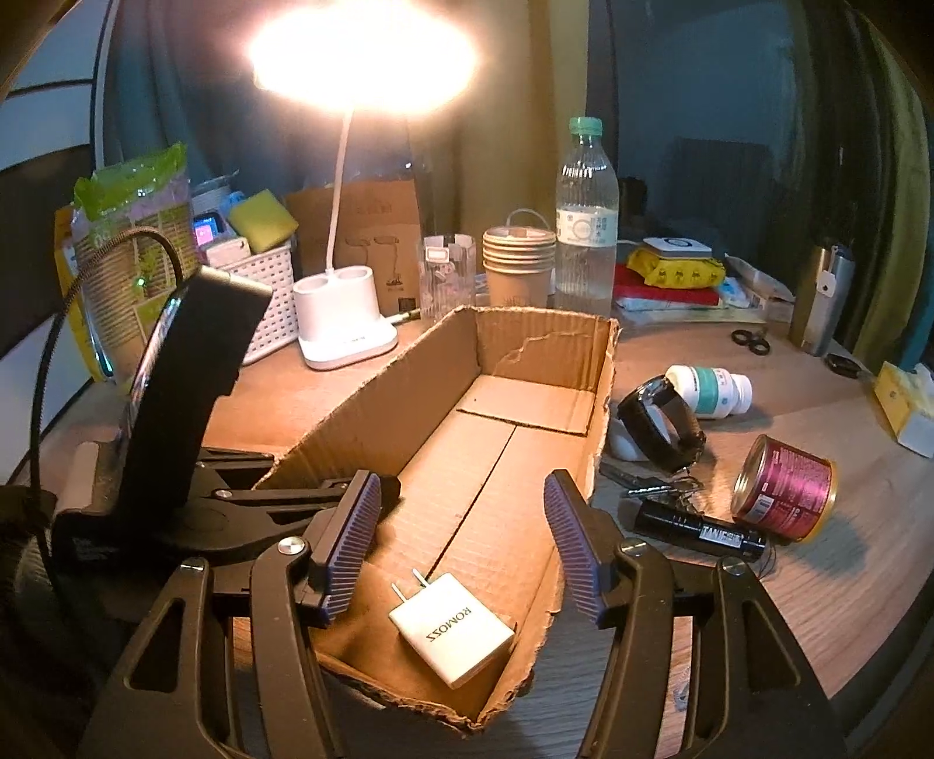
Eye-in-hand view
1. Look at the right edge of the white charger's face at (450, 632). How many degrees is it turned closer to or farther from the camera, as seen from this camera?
4° closer
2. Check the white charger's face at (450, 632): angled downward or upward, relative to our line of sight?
up
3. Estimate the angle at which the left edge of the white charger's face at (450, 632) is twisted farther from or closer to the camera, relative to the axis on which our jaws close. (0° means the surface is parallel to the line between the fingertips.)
3° farther
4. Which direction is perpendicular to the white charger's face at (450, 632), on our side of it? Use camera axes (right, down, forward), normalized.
(-0.04, -0.83, -0.55)
